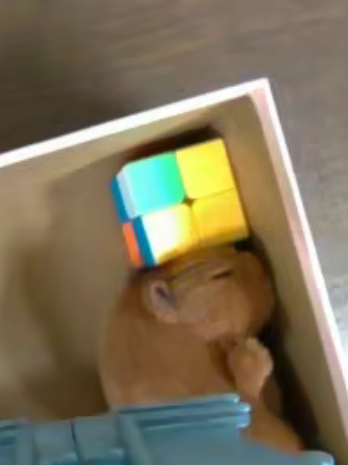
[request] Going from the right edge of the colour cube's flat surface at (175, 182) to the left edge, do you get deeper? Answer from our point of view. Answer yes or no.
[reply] No
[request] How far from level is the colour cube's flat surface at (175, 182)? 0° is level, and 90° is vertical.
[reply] 0°
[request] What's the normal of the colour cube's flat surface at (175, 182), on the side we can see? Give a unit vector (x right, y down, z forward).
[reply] (0.24, -0.07, -0.97)
